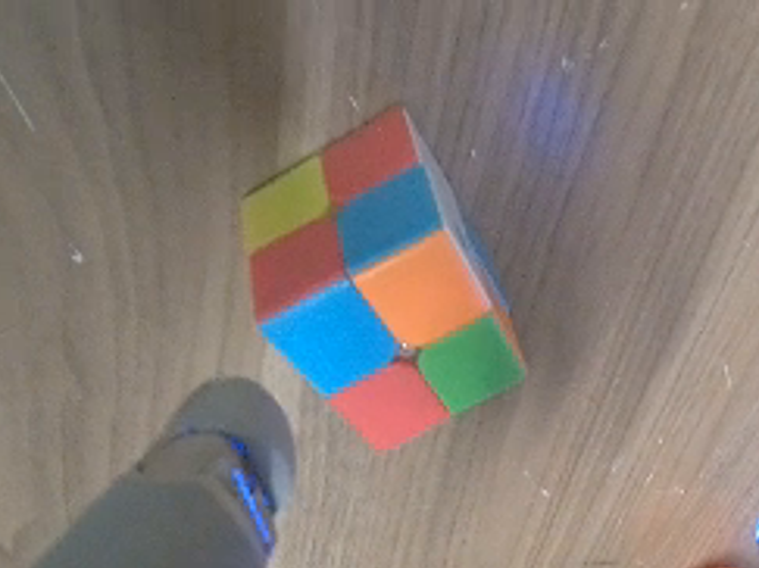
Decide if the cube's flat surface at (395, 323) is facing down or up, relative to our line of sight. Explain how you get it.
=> Normal (right, down, forward): [0.11, 0.57, -0.81]
Result: Down
